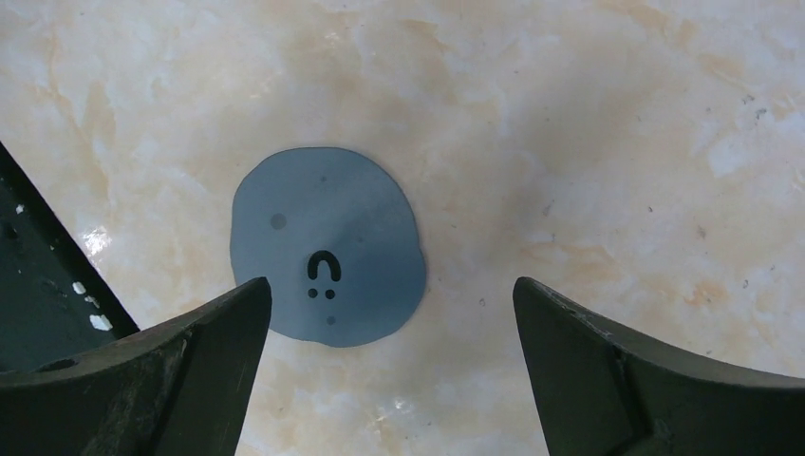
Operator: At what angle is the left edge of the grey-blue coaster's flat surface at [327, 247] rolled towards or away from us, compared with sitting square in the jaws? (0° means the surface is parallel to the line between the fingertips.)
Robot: 5 degrees away from us
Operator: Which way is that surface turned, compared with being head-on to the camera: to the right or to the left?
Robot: To the left
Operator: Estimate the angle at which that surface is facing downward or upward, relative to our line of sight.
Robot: 6 degrees downward
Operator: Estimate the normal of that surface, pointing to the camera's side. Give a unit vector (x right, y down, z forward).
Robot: (-0.09, 0.06, -0.99)
